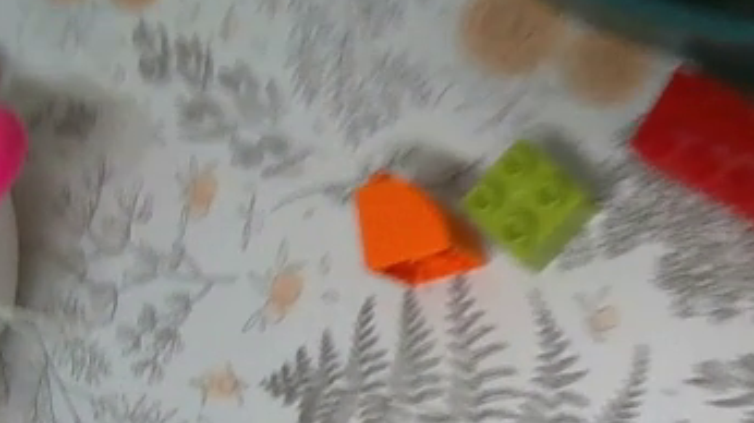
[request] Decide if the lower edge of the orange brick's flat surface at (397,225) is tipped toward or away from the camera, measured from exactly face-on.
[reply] Toward.
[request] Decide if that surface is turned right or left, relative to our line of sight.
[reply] Left.
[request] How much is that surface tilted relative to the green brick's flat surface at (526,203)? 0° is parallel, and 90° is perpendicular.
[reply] 4 degrees.
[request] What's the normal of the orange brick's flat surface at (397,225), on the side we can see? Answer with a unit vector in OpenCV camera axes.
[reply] [-0.49, -0.26, -0.83]
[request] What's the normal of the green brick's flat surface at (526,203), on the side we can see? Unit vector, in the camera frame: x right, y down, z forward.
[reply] [-0.45, -0.22, -0.87]
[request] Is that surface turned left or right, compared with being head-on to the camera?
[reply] Left.
